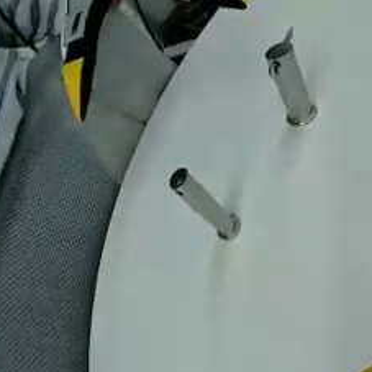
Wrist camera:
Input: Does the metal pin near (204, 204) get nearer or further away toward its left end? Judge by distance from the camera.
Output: nearer
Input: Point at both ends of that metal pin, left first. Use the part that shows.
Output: (173, 173) and (237, 234)
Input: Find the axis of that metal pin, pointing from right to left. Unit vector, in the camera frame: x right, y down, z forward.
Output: [-0.59, -0.52, -0.62]
